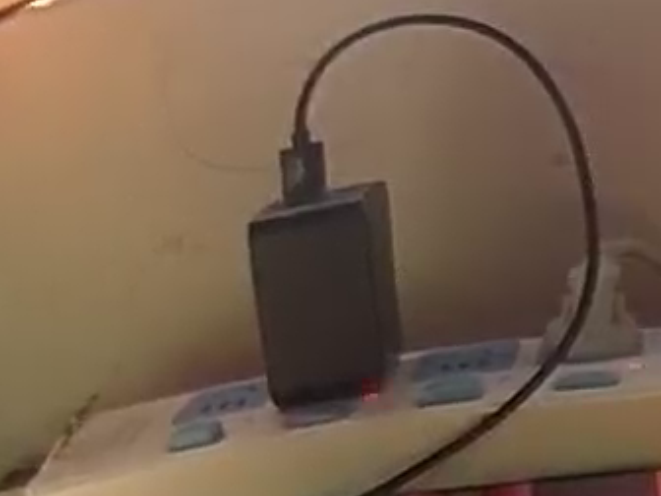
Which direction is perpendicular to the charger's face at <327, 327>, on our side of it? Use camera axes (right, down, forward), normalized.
[-0.11, 0.23, -0.97]
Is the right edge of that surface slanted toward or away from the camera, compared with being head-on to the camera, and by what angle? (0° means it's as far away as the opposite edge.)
6° toward.
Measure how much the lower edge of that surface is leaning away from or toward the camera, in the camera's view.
17° away.
